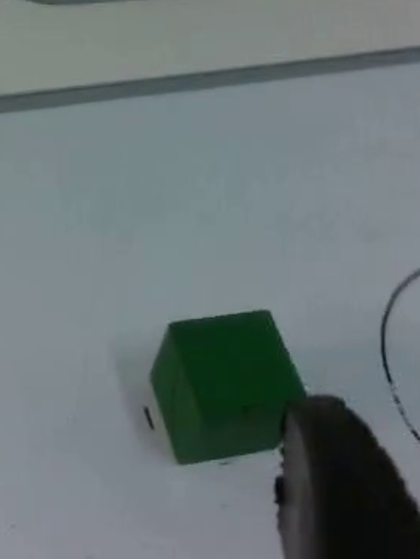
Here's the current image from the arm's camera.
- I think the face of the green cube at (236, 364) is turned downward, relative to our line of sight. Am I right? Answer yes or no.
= no
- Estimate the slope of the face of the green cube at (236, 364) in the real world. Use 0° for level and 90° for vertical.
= 5 deg
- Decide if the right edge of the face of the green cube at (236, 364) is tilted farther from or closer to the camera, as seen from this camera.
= farther
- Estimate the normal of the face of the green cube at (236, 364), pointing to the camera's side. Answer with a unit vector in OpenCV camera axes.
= (0.18, -0.58, -0.79)
